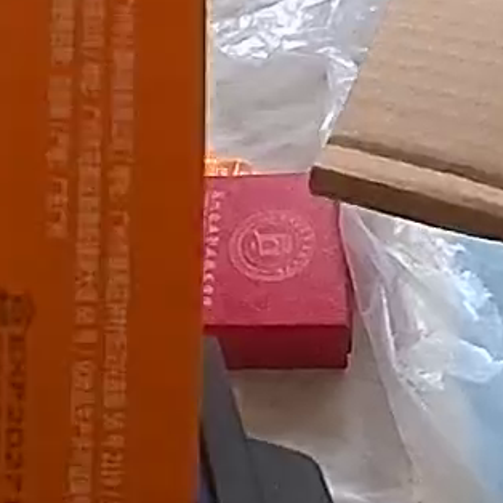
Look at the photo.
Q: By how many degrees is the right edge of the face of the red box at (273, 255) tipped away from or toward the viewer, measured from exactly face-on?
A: toward the viewer by 6 degrees
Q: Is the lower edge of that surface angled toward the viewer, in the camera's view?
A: yes
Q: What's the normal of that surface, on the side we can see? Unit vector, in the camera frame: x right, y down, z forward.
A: x=-0.11, y=-0.55, z=-0.83
